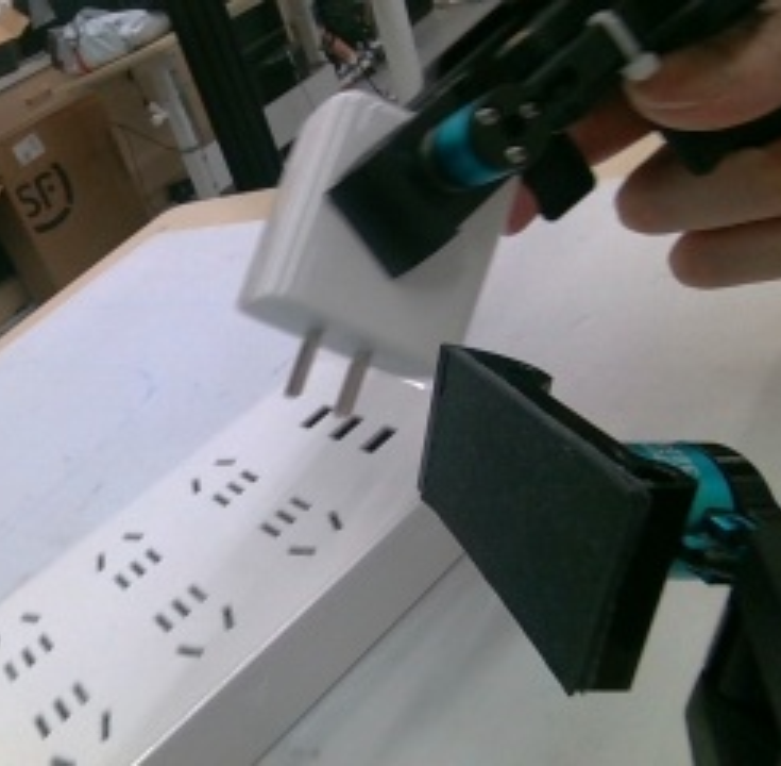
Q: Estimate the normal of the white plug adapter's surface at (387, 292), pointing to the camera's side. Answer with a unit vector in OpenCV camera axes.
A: x=0.54, y=0.09, z=-0.84
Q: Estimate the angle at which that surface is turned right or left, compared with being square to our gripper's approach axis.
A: right by 13 degrees
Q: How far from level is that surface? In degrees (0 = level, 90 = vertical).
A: 75 degrees
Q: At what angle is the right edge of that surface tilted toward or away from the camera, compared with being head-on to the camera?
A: away from the camera by 33 degrees
